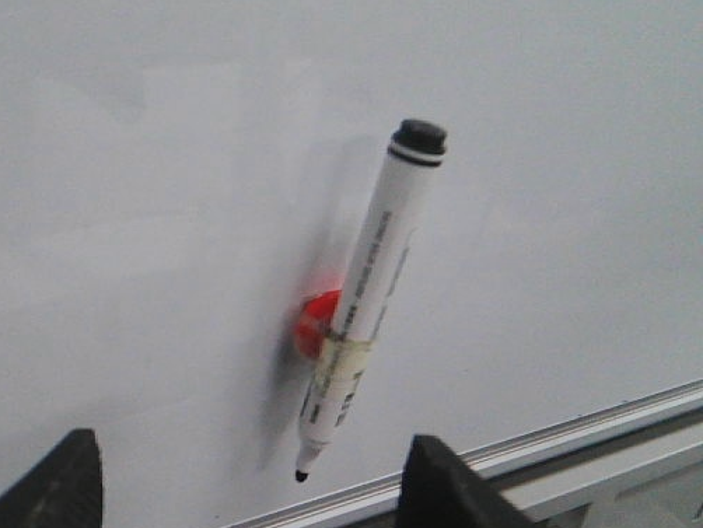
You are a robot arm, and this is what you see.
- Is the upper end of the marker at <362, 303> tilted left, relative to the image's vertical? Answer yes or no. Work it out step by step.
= Ends: upper <426, 122>; lower <299, 481>
Result: no
